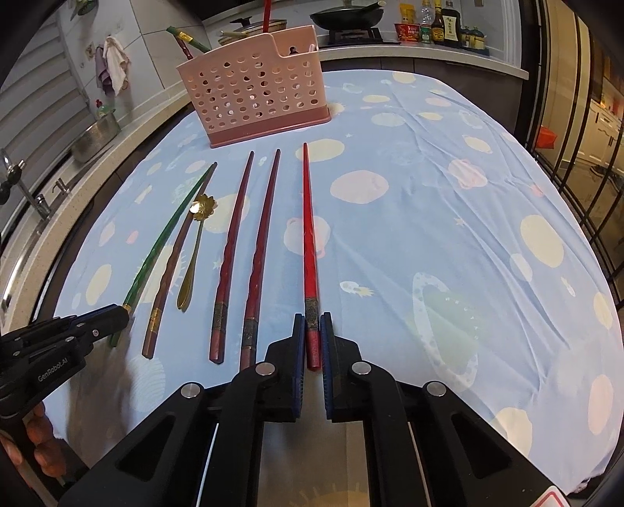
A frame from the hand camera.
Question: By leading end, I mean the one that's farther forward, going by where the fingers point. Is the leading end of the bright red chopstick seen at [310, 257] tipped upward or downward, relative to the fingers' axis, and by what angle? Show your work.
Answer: Ends: upper [305, 142]; lower [315, 371]
Axis, lower to upper (right, down, forward): x=-0.04, y=-0.77, z=0.64
Fingers: x=0.00, y=-0.22, z=0.98
Result: Upward by 38°.

